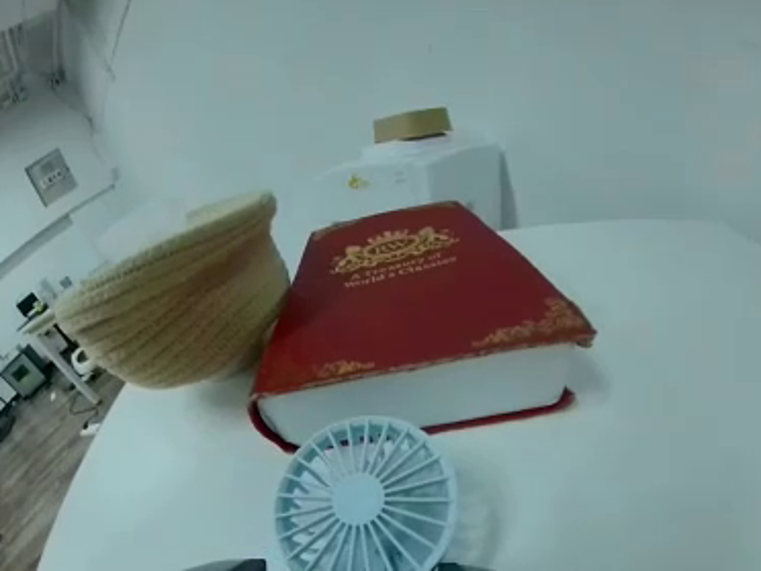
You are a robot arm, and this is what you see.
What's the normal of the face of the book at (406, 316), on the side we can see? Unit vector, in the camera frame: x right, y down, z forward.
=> [-0.20, -0.87, -0.45]
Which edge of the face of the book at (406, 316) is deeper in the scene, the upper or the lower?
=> The upper edge
